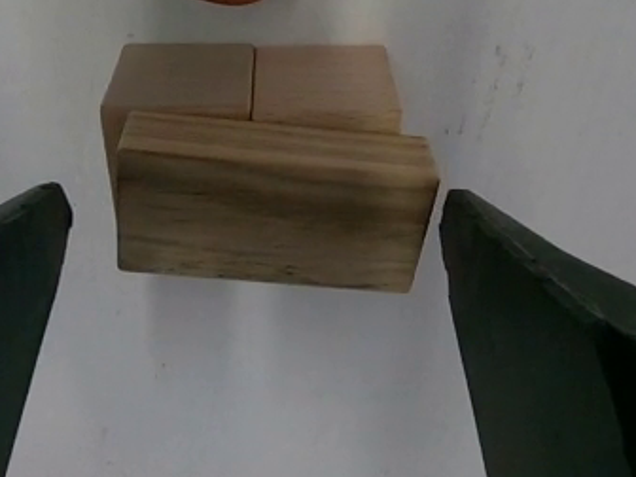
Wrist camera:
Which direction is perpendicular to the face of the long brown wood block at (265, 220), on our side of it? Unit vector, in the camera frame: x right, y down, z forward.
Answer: (0.03, 0.61, -0.79)
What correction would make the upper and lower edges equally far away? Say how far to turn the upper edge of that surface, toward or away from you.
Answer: Turn it 36 degrees away from me.
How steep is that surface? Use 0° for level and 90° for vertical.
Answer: 3 degrees.
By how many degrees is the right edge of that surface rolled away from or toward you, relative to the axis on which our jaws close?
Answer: 0 degrees.
